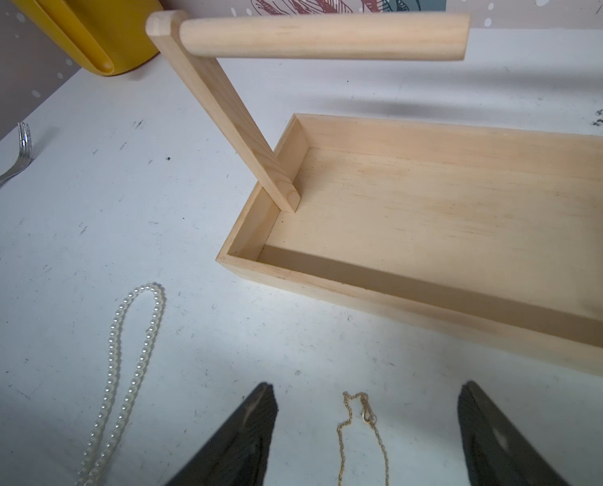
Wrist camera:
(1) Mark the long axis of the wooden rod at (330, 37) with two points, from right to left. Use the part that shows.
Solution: (468, 35) and (181, 40)
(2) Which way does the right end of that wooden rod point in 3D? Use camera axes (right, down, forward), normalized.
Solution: x=0.89, y=0.15, z=-0.44
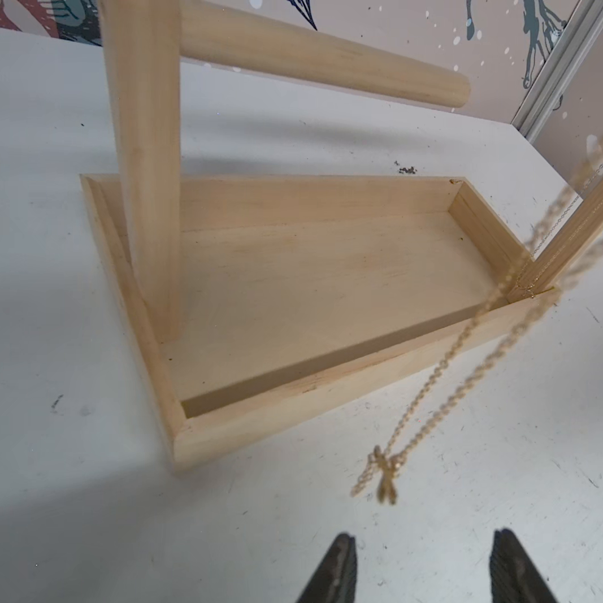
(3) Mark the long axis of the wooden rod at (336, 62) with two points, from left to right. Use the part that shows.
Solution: (177, 28) and (469, 92)
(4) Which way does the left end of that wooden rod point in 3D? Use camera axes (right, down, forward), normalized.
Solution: x=-0.87, y=0.22, z=-0.44
